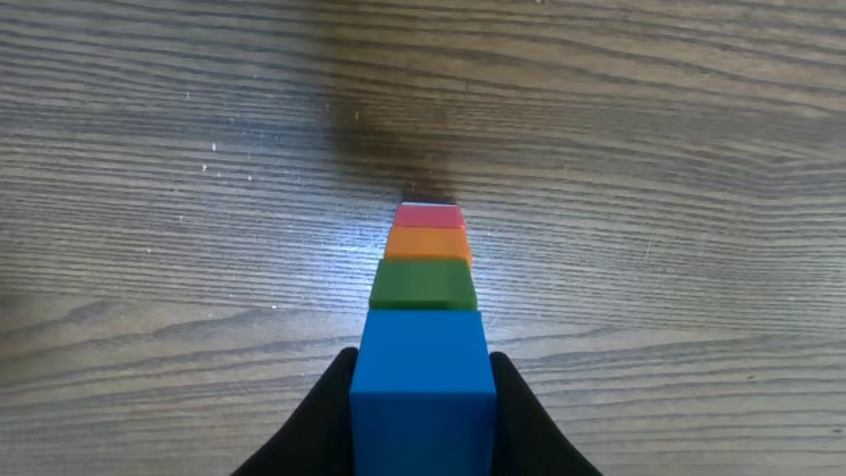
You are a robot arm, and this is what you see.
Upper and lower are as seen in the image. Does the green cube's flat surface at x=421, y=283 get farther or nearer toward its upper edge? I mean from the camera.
Farther
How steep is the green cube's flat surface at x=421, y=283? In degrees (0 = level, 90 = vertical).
85°
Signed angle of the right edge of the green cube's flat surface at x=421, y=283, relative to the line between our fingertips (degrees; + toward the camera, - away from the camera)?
2
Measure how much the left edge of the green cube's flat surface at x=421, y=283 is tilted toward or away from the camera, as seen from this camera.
Away by 1°
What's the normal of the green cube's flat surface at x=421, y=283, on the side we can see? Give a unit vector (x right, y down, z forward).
(-0.01, -0.92, -0.38)
